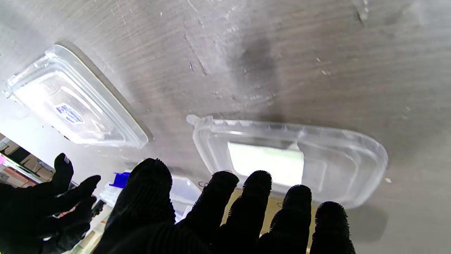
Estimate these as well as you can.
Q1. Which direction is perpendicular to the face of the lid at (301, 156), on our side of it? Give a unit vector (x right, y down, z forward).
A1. (-0.36, 0.69, -0.63)

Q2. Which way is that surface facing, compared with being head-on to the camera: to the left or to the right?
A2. left

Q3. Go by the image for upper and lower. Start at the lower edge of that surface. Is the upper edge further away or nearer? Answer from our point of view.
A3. nearer

